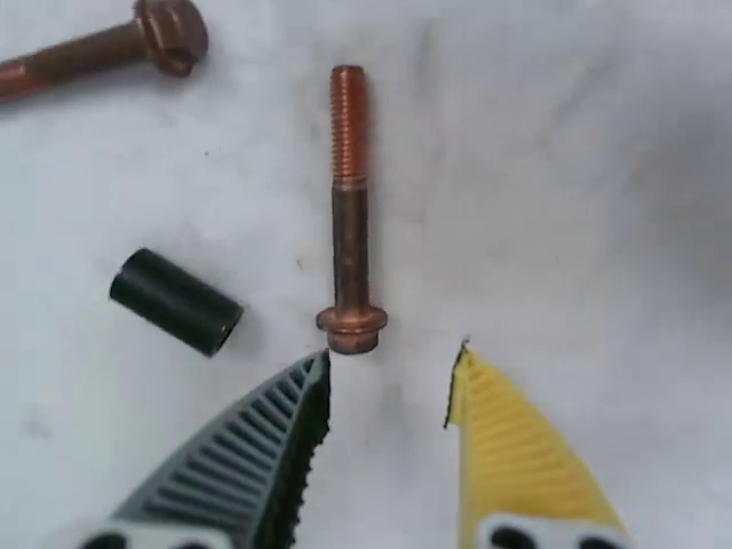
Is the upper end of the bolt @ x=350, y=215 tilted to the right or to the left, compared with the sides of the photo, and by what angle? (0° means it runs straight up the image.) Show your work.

Ends: upper x=349, y=65; lower x=352, y=354
Result: left by 1 degree

